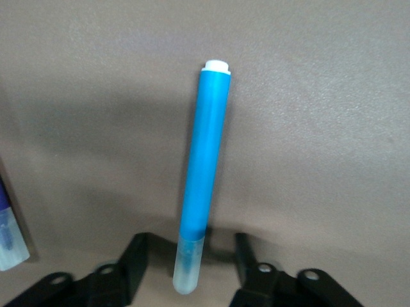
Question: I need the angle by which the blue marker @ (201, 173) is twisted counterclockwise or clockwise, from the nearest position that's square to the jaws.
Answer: 9 deg CW

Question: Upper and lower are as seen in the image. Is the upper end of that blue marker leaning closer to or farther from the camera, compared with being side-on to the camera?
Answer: closer

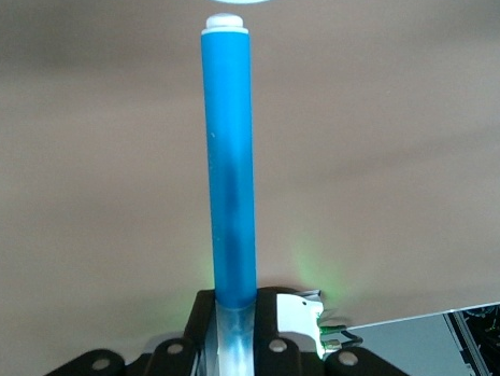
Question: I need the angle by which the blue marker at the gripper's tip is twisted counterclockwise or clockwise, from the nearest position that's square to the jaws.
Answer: 0 deg

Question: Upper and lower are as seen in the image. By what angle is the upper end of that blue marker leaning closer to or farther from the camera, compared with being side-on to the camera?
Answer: 18 deg closer

